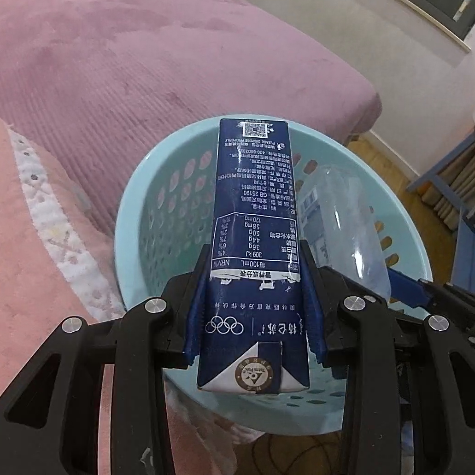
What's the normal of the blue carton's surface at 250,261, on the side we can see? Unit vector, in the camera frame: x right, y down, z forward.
(0.05, -0.38, -0.92)
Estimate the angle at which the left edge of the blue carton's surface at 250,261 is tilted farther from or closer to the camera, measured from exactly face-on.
closer by 5°
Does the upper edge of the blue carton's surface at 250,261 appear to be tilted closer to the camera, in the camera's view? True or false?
false
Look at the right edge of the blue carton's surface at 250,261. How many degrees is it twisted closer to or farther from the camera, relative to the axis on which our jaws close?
farther by 5°
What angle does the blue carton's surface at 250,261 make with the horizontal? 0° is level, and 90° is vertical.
15°
